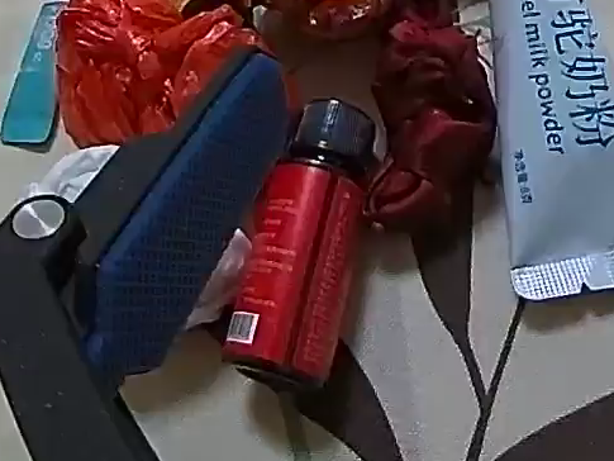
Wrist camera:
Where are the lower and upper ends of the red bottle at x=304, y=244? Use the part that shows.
x=274, y=386 and x=340, y=101
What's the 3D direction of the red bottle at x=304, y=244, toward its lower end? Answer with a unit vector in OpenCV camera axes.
[-0.24, 0.89, -0.39]
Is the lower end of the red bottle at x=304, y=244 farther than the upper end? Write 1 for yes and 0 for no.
0
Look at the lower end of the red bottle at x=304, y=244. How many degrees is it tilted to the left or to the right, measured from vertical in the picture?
to the left by 13°
